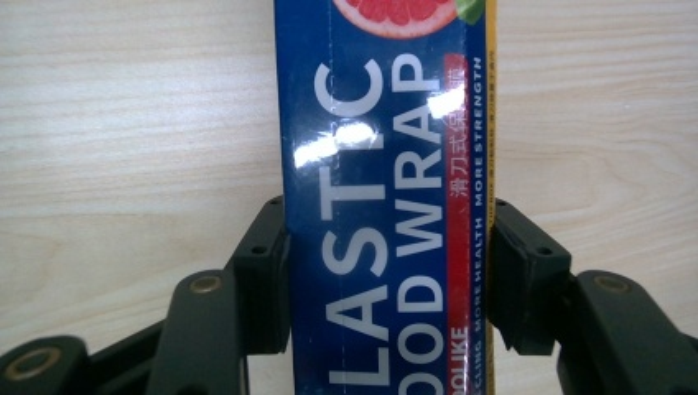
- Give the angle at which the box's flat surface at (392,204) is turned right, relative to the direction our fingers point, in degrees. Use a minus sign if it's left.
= -4
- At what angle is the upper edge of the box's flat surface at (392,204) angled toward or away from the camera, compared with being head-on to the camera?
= Toward by 6°
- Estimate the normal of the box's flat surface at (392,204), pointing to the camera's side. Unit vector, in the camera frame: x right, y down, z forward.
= [-0.06, 0.08, -0.99]
